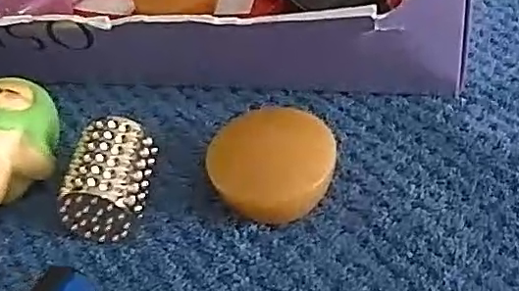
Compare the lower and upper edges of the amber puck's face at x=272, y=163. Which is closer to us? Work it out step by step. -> Normal (right, down, forward): [-0.15, -0.65, -0.75]
Result: lower
